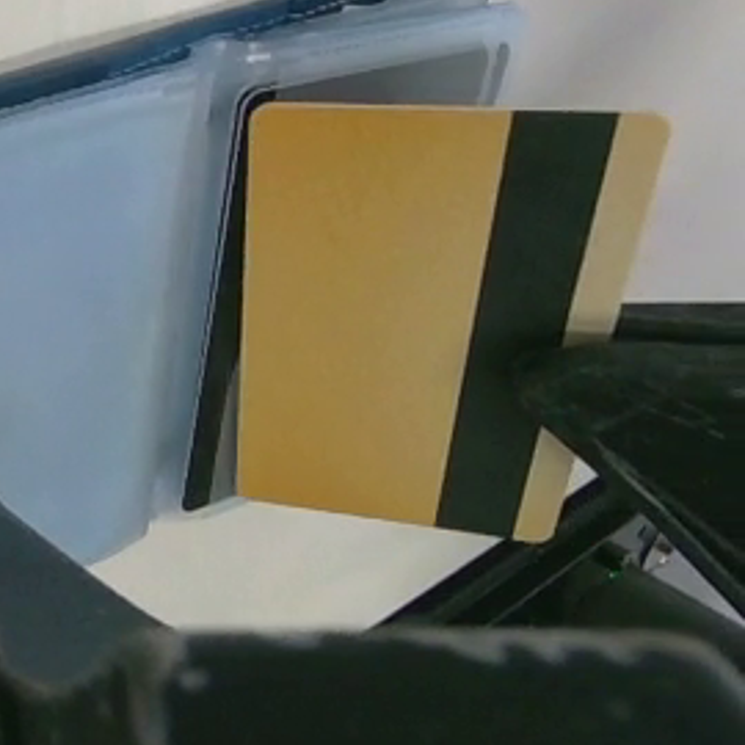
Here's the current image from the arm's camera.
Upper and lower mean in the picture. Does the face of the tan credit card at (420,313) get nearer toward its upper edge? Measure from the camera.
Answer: yes
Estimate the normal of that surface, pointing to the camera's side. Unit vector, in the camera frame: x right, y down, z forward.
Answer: [-0.04, 0.48, -0.88]
